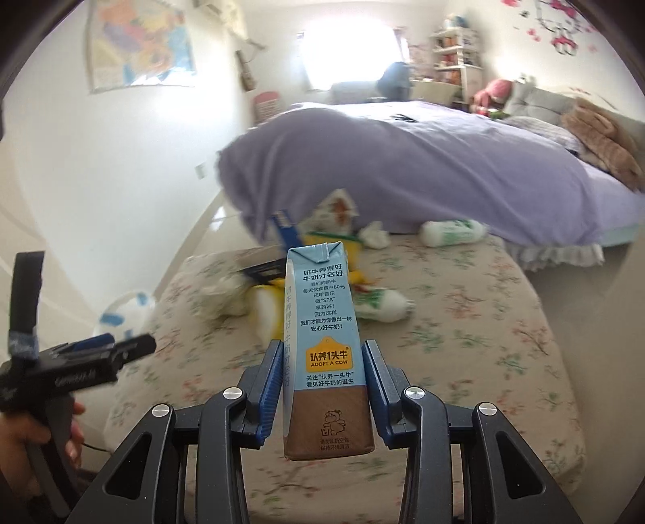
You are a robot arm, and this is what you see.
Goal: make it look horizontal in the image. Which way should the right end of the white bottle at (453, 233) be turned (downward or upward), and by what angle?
Turn it 6 degrees down.

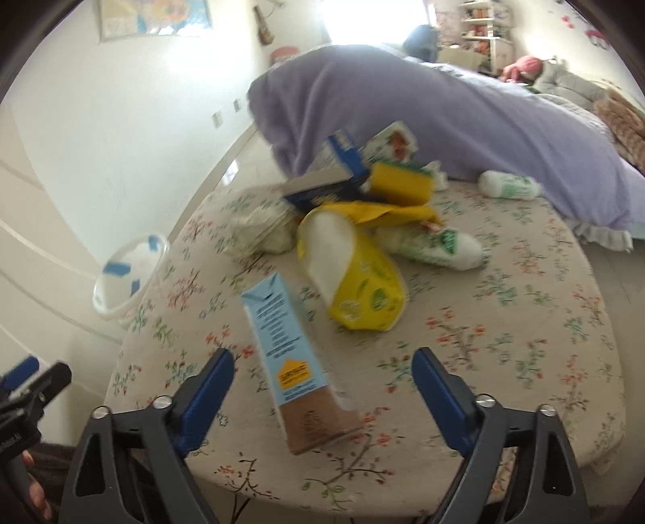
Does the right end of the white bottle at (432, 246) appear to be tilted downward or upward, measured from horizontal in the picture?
Down.

